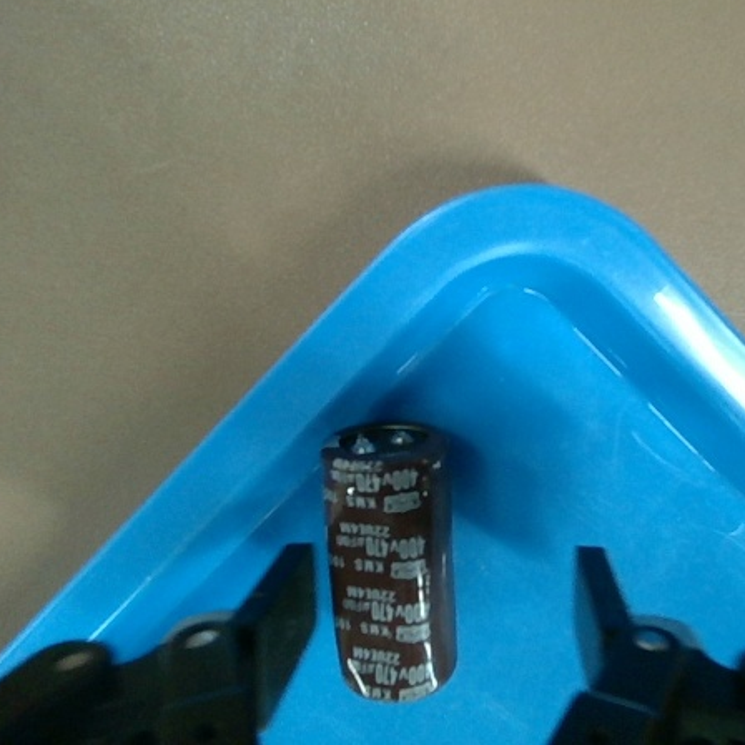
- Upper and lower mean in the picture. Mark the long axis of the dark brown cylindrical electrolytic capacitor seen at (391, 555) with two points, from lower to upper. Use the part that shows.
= (404, 700) and (379, 424)
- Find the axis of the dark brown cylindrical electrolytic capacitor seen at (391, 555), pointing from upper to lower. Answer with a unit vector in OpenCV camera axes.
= [0.09, 0.97, 0.22]
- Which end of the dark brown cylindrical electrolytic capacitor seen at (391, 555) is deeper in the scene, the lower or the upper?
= The lower end
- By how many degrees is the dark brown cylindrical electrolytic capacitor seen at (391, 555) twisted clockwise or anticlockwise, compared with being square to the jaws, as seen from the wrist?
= 2° anticlockwise
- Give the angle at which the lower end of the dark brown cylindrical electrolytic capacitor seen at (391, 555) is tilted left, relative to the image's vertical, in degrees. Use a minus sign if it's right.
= -5
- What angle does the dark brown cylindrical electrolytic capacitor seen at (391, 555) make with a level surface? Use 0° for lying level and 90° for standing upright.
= 0°
